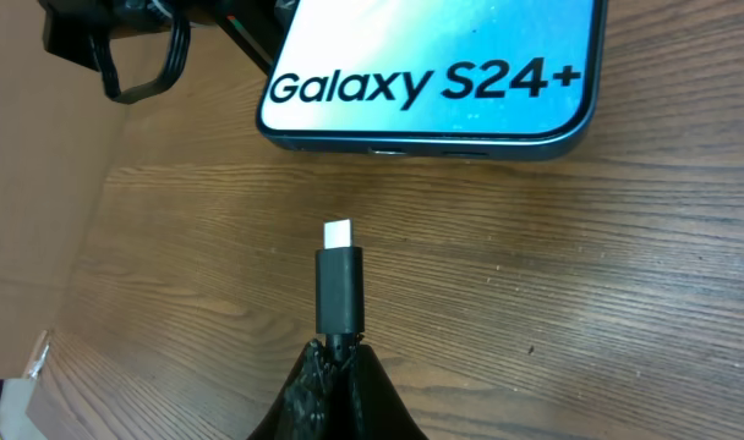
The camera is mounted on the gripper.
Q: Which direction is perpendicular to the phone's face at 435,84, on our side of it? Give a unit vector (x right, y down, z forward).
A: [-0.36, -0.29, -0.89]
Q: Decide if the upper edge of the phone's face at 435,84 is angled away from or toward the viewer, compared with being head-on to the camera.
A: Away.
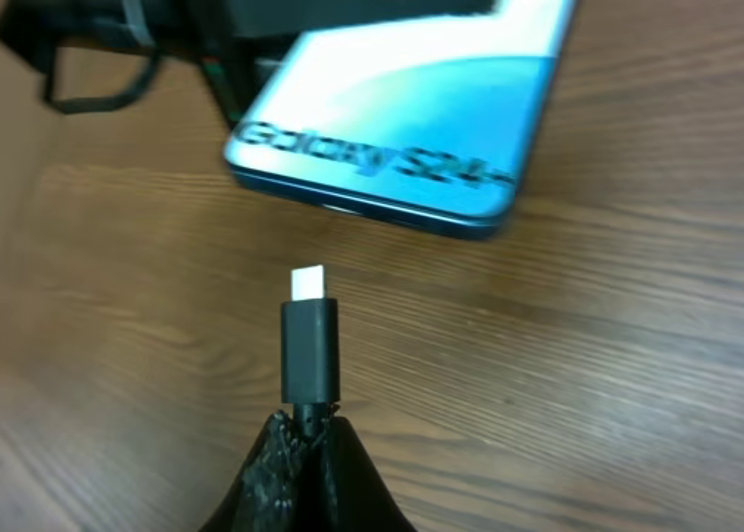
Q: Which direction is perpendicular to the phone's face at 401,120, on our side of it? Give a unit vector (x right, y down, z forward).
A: [-0.12, -0.51, -0.85]
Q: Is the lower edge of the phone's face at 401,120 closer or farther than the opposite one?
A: Closer.
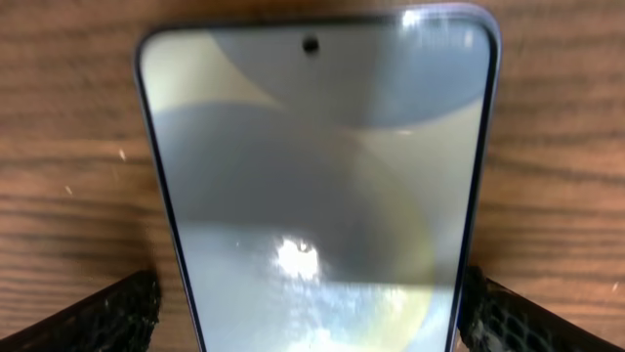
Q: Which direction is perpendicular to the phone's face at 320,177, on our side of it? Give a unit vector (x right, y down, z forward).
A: [0.00, 0.38, -0.93]
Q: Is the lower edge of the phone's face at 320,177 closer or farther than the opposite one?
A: Farther.
